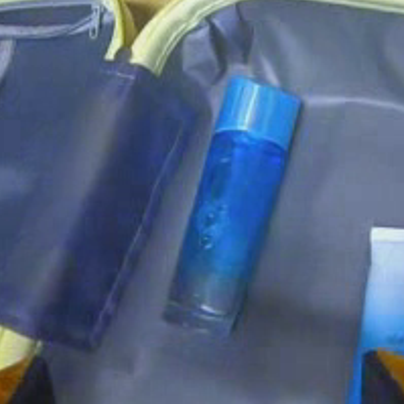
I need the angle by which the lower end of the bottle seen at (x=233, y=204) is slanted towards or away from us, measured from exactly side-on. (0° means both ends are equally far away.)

towards us by 16°

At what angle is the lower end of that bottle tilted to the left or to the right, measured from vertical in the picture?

to the left by 16°

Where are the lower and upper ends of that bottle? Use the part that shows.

(x=196, y=327) and (x=267, y=81)

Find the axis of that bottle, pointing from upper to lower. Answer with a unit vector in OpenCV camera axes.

x=-0.25, y=0.93, z=-0.26

